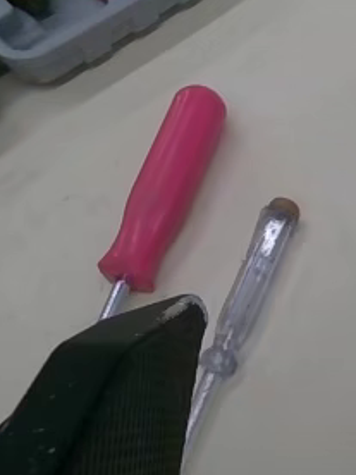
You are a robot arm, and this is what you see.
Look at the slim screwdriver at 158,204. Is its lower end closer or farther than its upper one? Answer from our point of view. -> Closer.
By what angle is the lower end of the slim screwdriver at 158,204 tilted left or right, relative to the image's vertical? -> Left by 23 degrees.
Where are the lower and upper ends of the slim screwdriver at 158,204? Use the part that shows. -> 107,321 and 208,88
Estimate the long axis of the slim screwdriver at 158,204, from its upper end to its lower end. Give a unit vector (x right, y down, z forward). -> (-0.35, 0.88, -0.32)
